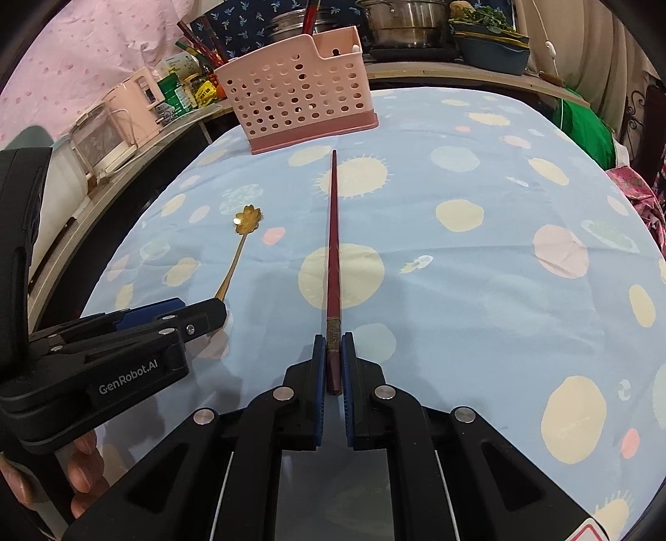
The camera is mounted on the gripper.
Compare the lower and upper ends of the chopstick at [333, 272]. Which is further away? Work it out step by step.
Ends: upper [334, 150]; lower [334, 395]
Axis, lower to upper (right, down, forward): (0.00, -0.76, 0.65)
Result: the upper end
